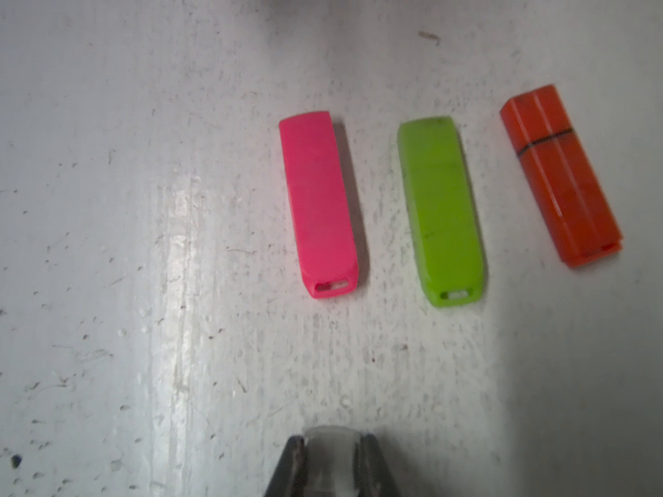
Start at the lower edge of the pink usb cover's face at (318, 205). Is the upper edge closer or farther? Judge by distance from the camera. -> farther
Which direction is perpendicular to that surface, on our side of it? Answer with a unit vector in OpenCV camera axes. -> x=-0.01, y=-0.22, z=-0.98
